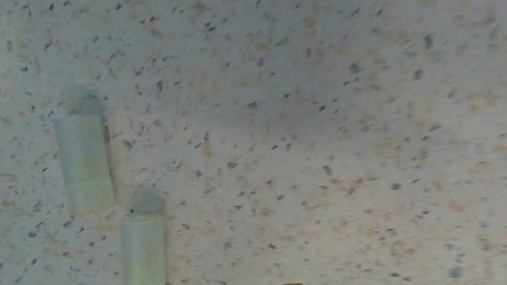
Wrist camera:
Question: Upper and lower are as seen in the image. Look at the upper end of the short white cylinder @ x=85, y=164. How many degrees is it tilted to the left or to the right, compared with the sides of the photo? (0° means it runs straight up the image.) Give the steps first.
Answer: Ends: upper x=75, y=115; lower x=95, y=212
Result: left by 12 degrees

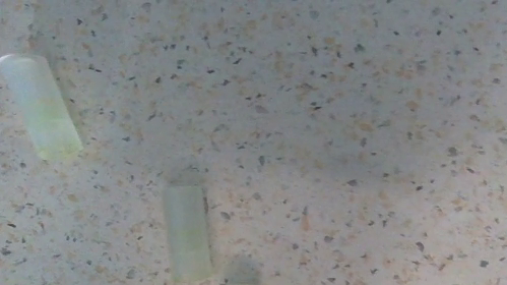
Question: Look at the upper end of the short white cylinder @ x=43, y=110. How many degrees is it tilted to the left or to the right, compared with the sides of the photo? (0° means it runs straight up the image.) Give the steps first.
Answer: Ends: upper x=21, y=54; lower x=62, y=160
Result: left by 21 degrees

